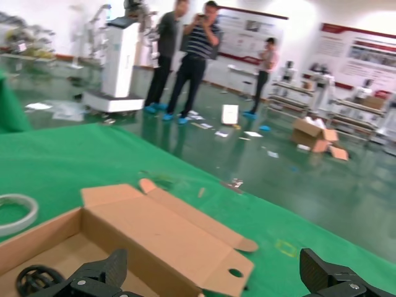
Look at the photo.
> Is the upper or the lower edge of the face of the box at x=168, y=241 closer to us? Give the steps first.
Normal (right, down, forward): (0.37, -0.92, -0.10)
Result: lower
